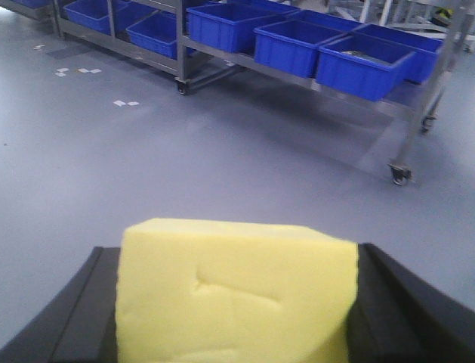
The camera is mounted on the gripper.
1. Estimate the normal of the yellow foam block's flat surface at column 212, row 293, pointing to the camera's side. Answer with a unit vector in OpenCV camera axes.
[0.10, -0.06, -0.99]
